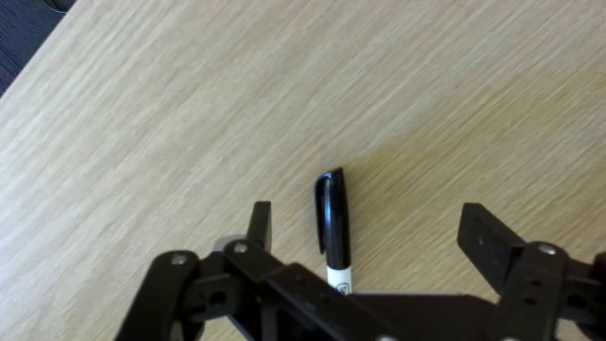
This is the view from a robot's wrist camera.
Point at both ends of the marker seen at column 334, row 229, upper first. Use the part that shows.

column 327, row 168 and column 341, row 294

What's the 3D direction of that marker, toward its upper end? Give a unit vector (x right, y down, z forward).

(-0.13, -0.97, -0.20)

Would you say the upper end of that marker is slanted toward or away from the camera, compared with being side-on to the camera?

Toward.

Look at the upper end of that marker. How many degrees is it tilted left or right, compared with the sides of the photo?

Left by 7 deg.

